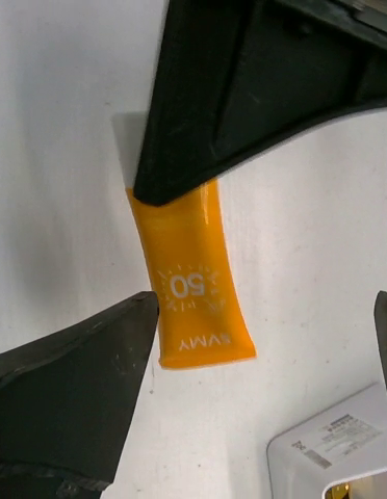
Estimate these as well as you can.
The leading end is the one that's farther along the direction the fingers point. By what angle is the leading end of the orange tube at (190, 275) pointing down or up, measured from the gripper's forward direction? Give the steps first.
Ends: upper (171, 181); lower (210, 369)
Axis, lower to upper (right, down, forward): (-0.17, -0.91, -0.37)
Fingers: (0.14, -0.77, 0.63)
Result: 64° up.
